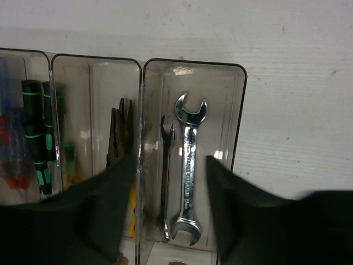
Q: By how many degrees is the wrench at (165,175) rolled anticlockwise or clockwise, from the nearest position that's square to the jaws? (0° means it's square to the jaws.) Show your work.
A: Ends: upper (170,115); lower (160,241)
Axis, lower to upper (right, down, forward): [0.08, -0.96, -0.27]
Fingers: [0.00, -0.76, 0.64]
Result: 6° clockwise
